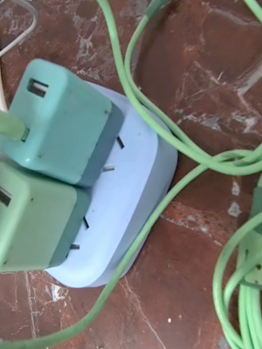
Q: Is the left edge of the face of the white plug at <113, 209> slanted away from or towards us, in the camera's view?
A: away
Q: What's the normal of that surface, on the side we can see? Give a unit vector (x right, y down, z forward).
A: (-0.29, -0.07, -0.96)
